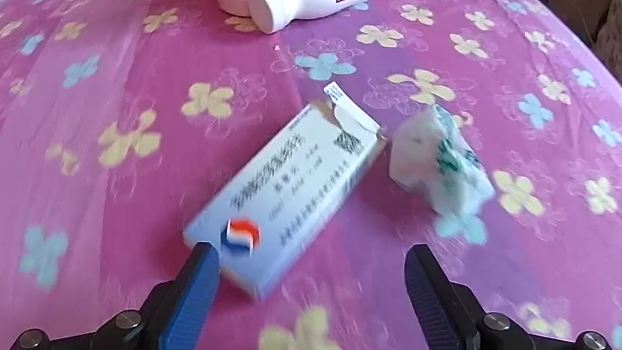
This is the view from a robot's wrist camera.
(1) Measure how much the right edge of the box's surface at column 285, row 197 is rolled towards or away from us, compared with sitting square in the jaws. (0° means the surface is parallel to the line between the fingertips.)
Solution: 5 degrees away
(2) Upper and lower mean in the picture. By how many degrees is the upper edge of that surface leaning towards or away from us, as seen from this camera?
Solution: 30 degrees away
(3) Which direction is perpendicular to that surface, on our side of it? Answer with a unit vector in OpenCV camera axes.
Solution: x=0.10, y=-0.55, z=-0.83
